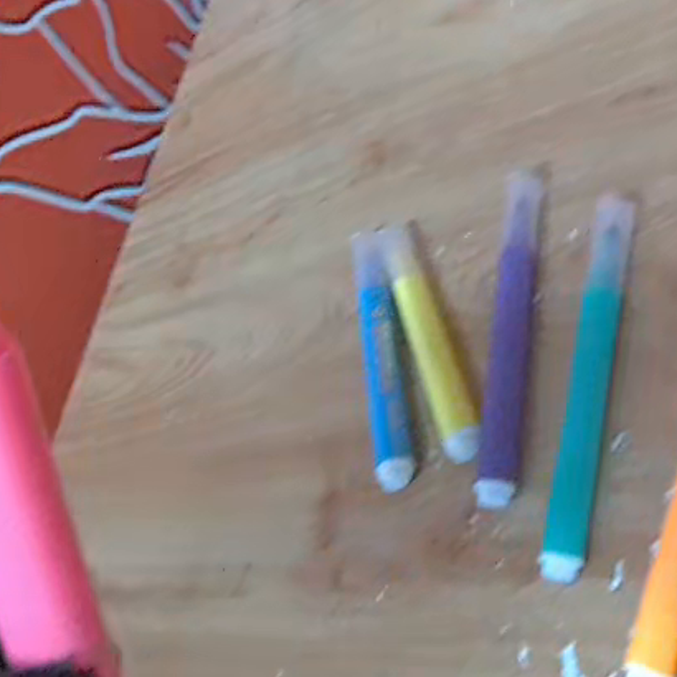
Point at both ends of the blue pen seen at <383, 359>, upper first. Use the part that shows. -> <366, 232> and <399, 491>
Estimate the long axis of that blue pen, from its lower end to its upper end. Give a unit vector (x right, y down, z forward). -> [-0.09, -0.74, 0.67]
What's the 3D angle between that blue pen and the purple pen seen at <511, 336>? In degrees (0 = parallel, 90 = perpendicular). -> 21°
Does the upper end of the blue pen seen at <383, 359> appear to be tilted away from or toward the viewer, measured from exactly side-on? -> away from the viewer
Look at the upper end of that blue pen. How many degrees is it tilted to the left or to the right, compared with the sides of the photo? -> to the left by 7°
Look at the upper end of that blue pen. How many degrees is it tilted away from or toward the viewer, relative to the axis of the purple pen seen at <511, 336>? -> away from the viewer by 16°
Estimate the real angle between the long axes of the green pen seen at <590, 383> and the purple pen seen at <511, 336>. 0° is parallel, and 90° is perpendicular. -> 9°
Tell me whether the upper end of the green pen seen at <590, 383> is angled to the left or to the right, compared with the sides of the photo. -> to the right
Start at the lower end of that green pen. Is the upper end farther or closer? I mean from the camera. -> farther
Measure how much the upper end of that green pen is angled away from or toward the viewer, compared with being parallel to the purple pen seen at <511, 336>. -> toward the viewer by 6°
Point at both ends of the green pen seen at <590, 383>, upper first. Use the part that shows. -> <618, 194> and <560, 583>
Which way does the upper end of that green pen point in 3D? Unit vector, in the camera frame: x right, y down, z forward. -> [0.24, -0.92, 0.31]
